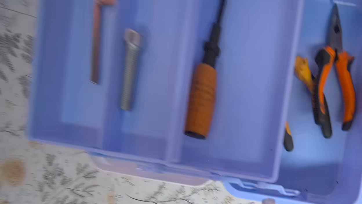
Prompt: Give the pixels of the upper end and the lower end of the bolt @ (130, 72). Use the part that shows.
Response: (134, 31) and (126, 110)

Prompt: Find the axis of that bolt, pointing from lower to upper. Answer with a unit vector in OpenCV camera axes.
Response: (0.22, -0.97, 0.12)

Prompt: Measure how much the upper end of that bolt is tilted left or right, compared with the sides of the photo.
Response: right by 6 deg

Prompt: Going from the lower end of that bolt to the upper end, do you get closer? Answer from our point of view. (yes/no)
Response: no

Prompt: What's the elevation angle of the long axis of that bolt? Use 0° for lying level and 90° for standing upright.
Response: 5 deg

